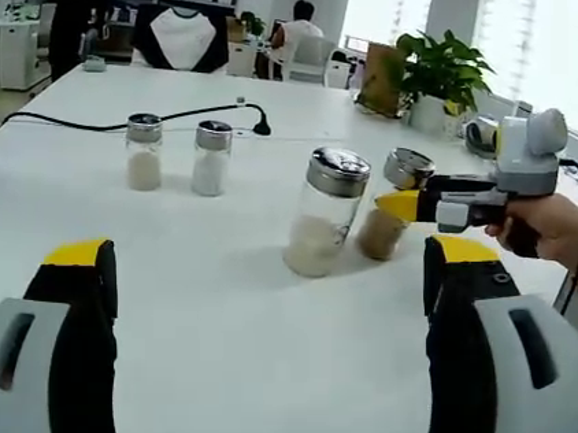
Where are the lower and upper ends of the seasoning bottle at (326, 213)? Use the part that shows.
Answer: (303, 275) and (346, 150)
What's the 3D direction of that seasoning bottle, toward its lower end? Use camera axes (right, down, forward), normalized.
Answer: (-0.22, 0.80, 0.55)
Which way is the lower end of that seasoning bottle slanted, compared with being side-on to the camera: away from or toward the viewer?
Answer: Away.
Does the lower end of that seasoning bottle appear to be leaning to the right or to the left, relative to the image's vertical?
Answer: Left.
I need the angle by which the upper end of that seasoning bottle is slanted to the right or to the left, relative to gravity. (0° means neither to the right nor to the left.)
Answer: 0 degrees.
